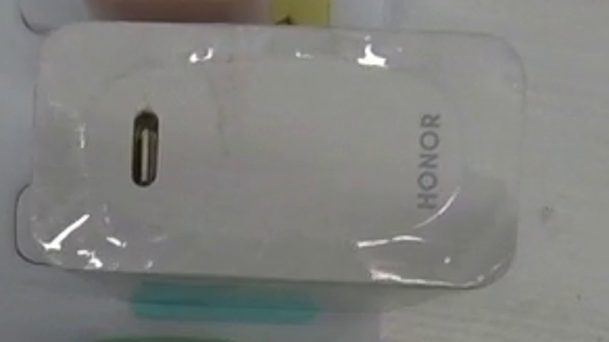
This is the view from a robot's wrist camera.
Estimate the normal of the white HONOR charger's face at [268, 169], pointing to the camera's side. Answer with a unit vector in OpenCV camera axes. (0.09, -0.25, -0.96)
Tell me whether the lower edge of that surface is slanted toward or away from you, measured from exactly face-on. toward me
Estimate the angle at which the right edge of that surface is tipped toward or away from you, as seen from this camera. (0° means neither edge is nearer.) 3 degrees away from me
